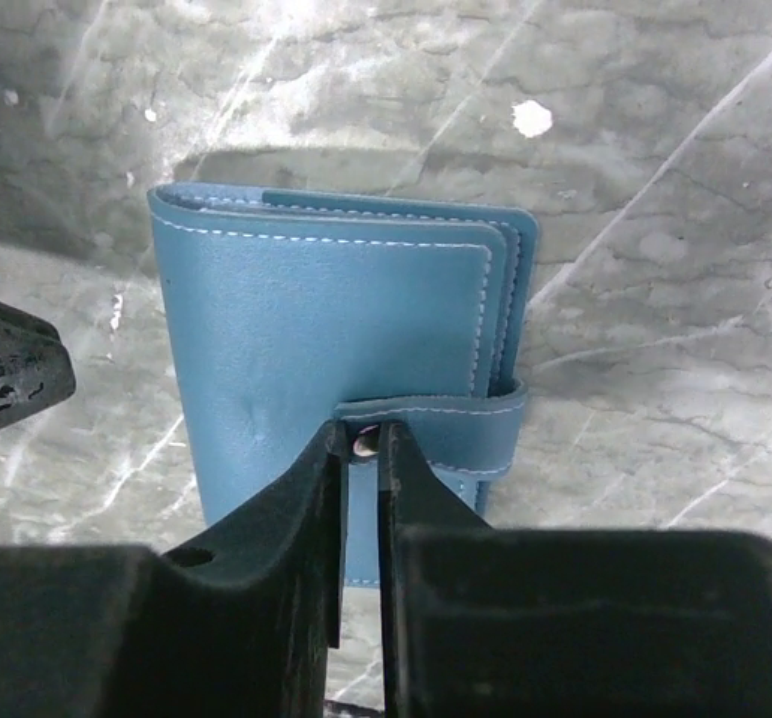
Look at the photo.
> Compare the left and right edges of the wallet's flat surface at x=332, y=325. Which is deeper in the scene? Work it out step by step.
Normal (right, down, forward): [-0.13, 0.57, -0.81]
Result: Left.
